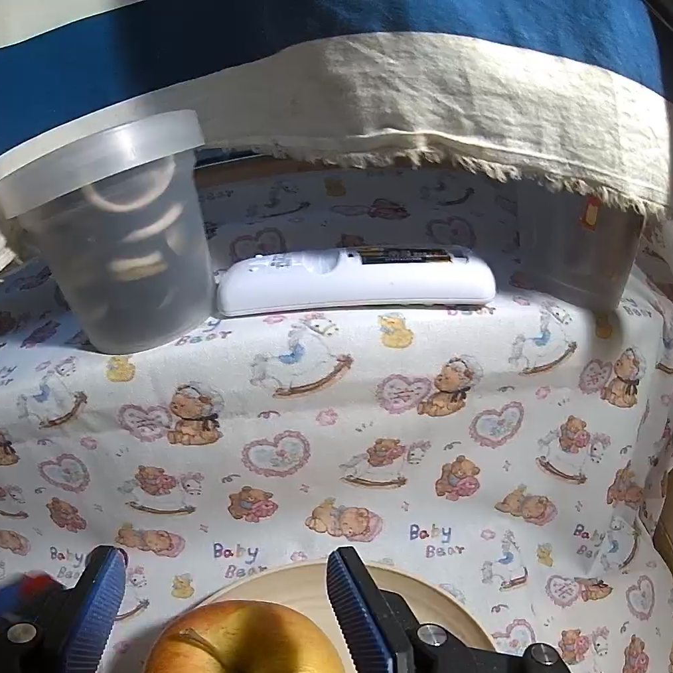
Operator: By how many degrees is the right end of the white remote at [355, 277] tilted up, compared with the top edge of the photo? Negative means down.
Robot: 3
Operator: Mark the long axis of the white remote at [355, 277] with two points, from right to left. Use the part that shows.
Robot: [494, 277] and [215, 291]
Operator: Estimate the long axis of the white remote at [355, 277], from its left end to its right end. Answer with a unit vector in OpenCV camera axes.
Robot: x=1.00, y=-0.06, z=-0.03
